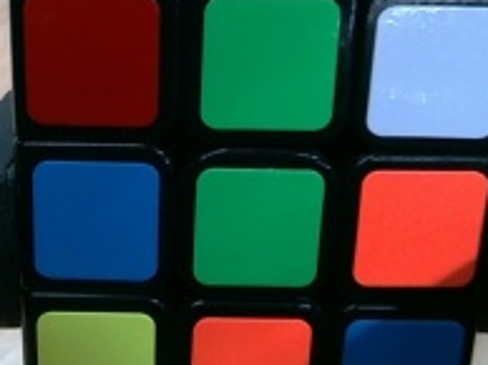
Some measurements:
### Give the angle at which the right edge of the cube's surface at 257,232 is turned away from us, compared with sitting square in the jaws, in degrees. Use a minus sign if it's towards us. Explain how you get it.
Normal (right, down, forward): x=0.07, y=0.30, z=-0.95
Line between the fingertips: x=0.99, y=-0.01, z=0.13
Result: -3

